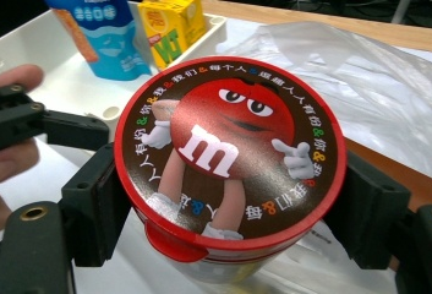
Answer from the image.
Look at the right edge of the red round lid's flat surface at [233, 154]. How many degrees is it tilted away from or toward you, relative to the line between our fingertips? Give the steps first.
Normal (right, down, forward): [0.06, -0.50, -0.86]
Line between the fingertips: [1.00, 0.01, 0.07]
Result: 0 deg.
